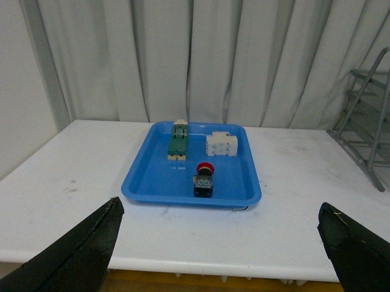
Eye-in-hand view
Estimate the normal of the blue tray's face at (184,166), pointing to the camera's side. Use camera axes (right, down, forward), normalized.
[0.02, -0.87, -0.50]
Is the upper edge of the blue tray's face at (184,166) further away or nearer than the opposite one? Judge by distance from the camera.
Further away.
